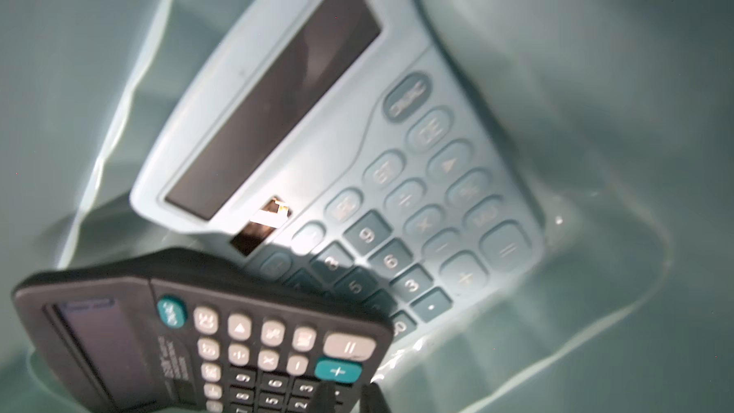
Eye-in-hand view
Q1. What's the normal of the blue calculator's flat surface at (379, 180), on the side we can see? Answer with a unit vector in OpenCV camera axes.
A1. x=0.07, y=0.38, z=-0.92

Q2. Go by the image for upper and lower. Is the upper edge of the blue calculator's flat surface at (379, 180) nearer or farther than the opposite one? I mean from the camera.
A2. Nearer

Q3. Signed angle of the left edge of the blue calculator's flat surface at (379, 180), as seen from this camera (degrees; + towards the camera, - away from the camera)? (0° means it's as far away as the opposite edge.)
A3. 6

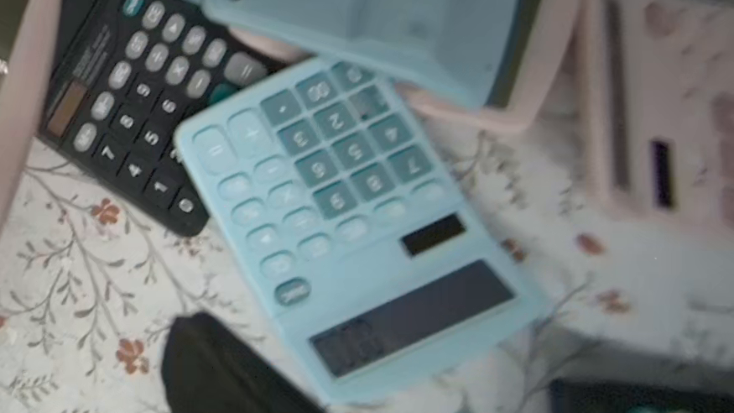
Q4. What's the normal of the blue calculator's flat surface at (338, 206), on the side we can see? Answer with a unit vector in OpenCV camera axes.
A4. x=0.49, y=0.05, z=-0.87

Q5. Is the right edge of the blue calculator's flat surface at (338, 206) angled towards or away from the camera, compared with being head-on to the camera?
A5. Away from the camera

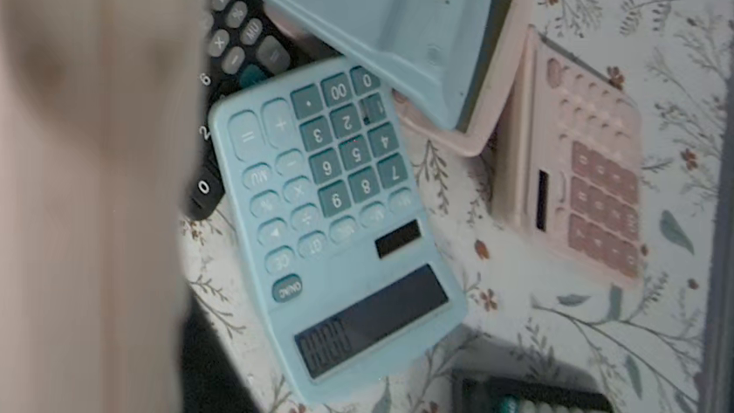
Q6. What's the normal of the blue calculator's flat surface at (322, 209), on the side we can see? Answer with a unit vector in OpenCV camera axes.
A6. x=0.65, y=0.19, z=-0.74

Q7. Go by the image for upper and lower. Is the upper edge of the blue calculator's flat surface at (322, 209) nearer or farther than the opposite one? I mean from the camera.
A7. Nearer

